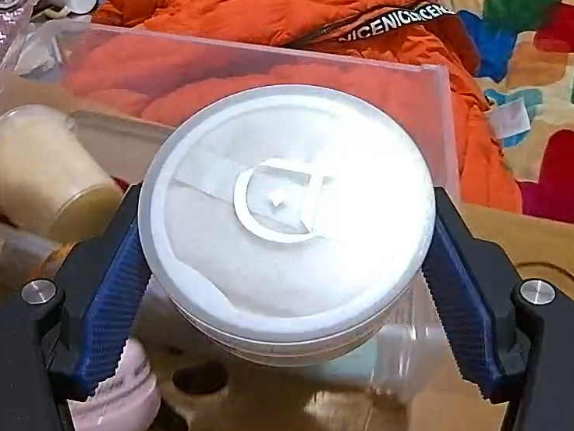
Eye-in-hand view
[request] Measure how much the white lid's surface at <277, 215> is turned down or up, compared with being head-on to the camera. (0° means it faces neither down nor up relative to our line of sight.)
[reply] Up by 24 degrees.
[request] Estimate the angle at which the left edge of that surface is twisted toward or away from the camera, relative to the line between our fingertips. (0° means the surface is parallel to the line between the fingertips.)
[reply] Away from the camera by 6 degrees.
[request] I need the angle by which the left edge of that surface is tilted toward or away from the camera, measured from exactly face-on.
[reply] Away from the camera by 6 degrees.
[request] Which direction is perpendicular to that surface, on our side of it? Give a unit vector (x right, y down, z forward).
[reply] x=-0.08, y=-0.40, z=-0.91
